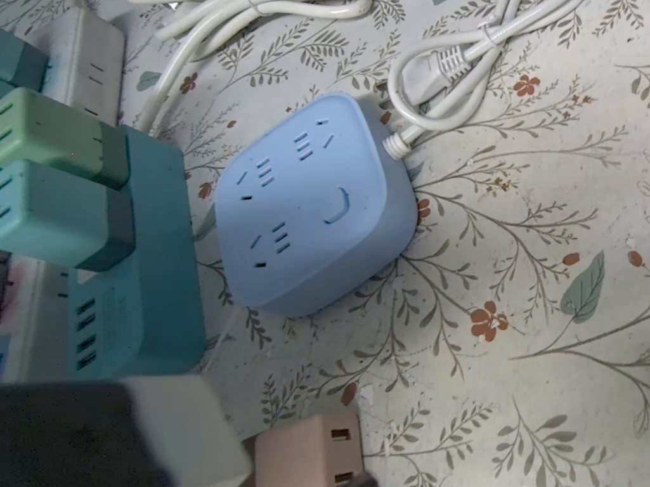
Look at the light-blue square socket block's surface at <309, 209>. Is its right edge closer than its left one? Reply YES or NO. YES
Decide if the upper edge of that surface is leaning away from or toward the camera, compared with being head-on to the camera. Away from the camera
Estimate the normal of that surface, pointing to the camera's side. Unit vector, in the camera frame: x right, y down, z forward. x=-0.68, y=-0.31, z=-0.67
